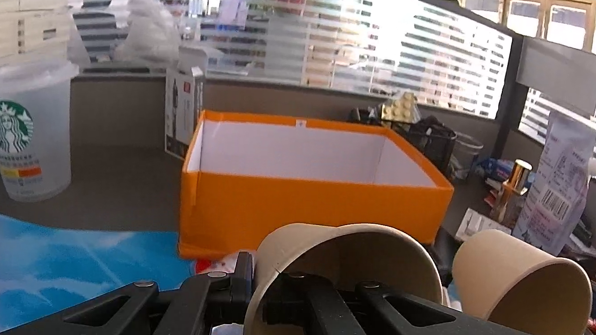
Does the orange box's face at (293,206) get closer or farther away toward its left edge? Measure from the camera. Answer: Closer
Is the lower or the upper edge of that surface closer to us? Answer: Upper
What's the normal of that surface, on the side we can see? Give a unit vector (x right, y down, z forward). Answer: x=0.17, y=0.41, z=-0.90
